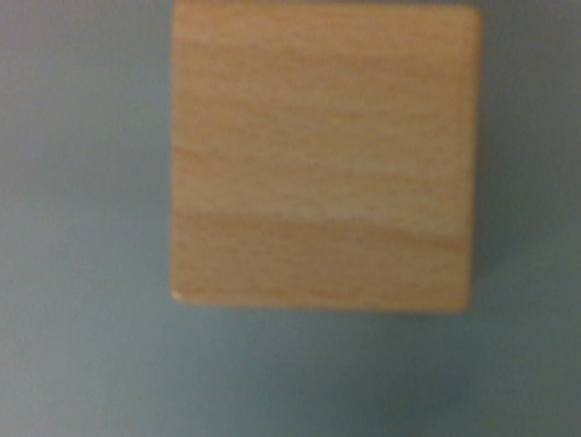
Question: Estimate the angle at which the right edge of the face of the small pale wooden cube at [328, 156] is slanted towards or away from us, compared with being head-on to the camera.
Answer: 3° towards.

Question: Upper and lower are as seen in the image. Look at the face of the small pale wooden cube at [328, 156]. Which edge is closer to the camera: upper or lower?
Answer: Lower.

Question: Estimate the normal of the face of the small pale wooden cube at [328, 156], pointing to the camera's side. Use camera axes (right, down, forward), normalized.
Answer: [-0.09, -0.07, -0.99]

